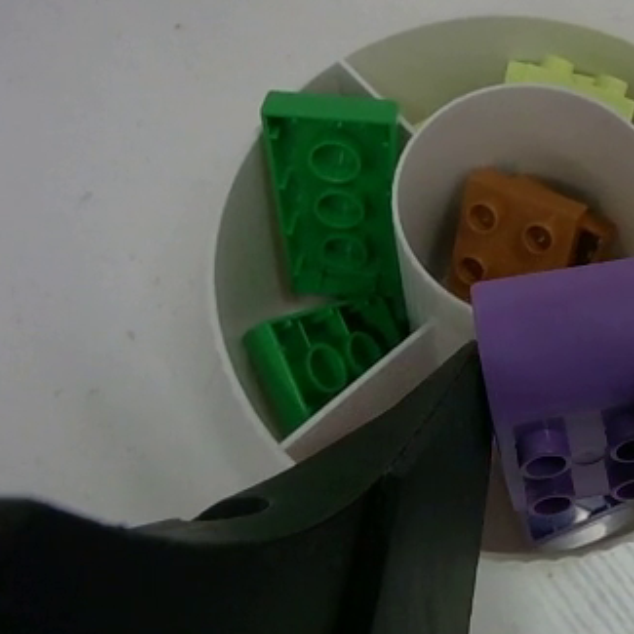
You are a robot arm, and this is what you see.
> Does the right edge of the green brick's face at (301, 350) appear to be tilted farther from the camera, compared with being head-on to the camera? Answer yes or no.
yes
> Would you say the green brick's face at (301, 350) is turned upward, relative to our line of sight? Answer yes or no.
yes
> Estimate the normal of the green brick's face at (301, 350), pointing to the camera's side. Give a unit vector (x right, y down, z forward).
(0.68, -0.42, -0.60)
